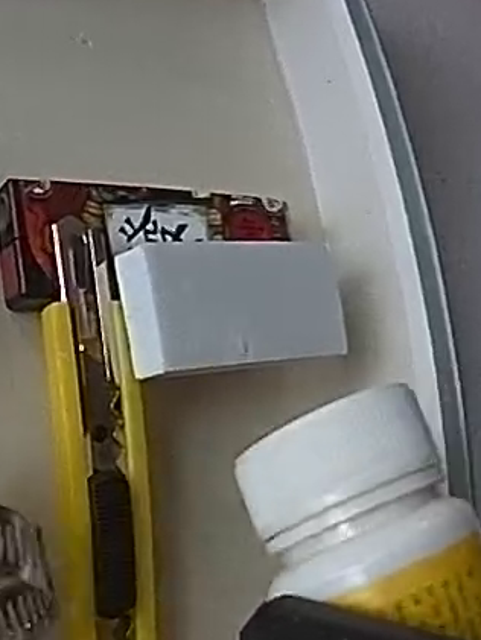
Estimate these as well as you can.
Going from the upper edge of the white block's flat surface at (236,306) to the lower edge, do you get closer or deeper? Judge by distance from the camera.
Closer
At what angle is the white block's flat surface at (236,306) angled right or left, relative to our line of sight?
41 degrees right
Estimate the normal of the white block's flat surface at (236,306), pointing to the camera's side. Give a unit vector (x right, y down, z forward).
[0.64, -0.19, -0.74]
